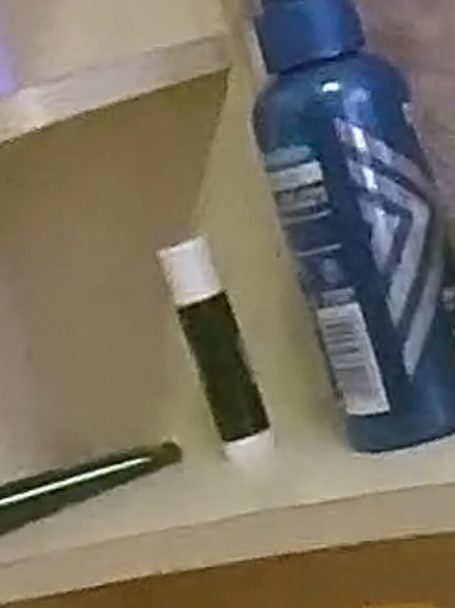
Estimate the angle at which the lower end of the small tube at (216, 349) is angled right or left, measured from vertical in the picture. right by 19 degrees
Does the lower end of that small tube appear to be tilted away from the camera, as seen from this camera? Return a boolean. true
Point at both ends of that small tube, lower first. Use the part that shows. (254, 457) and (179, 241)
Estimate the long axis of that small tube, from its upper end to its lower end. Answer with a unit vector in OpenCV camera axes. x=0.33, y=0.93, z=0.16
